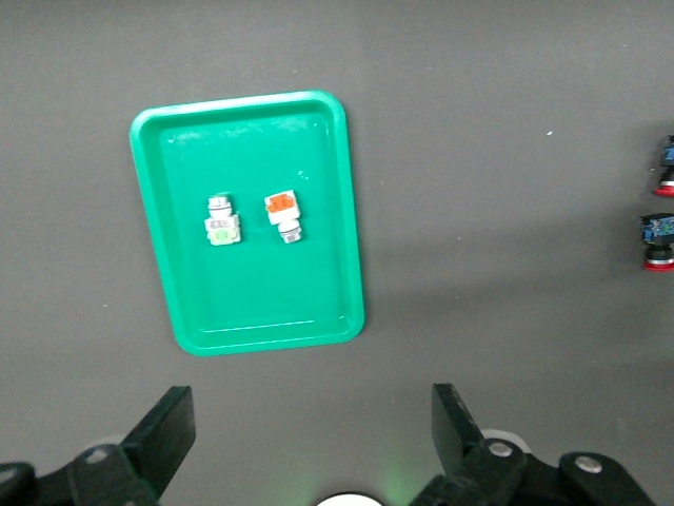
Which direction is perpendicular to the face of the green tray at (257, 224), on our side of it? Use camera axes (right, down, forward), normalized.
(0.01, 0.25, -0.97)

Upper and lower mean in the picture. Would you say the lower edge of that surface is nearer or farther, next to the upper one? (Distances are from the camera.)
Farther

